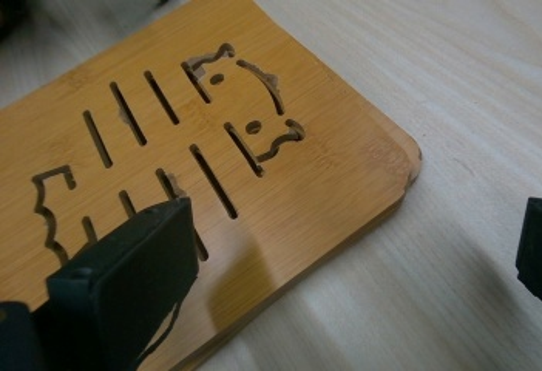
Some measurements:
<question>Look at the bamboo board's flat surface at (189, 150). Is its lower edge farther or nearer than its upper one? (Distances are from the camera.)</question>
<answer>nearer</answer>
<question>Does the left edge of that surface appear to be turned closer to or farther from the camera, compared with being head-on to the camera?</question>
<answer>farther</answer>
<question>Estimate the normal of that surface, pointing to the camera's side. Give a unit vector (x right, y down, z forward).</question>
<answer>(-0.28, -0.40, -0.87)</answer>
